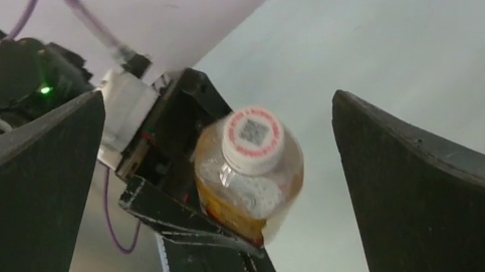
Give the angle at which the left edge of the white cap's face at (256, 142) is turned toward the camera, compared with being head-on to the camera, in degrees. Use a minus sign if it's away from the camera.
-1
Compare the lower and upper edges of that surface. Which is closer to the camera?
the lower edge
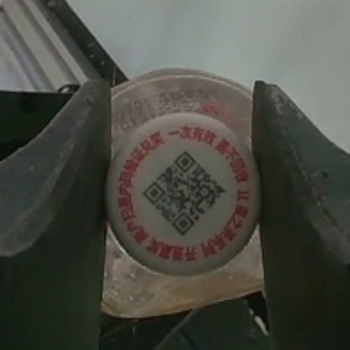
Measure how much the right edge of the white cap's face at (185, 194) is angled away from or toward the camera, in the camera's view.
2 degrees toward the camera
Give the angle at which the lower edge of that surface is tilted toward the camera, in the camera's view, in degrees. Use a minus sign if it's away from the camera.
-1
